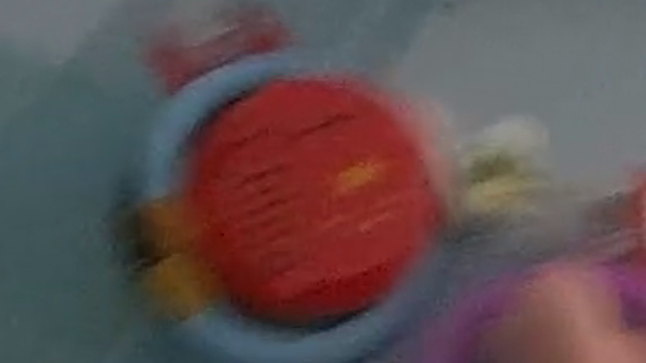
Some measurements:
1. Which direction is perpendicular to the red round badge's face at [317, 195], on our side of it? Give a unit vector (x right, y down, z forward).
[-0.10, -0.38, -0.92]
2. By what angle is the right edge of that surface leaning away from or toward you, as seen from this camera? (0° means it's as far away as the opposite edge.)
7° toward me.
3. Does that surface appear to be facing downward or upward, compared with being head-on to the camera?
Upward.
